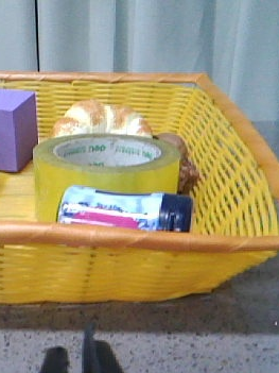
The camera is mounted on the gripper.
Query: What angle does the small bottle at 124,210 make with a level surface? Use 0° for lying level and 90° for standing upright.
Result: 0°
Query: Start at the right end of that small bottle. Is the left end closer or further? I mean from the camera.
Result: further
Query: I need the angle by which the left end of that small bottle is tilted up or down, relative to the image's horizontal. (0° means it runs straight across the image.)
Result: 6° up
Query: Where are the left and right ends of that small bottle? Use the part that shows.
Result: 59,203 and 191,216
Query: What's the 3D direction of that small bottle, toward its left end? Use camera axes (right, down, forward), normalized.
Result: (-0.99, -0.09, 0.14)
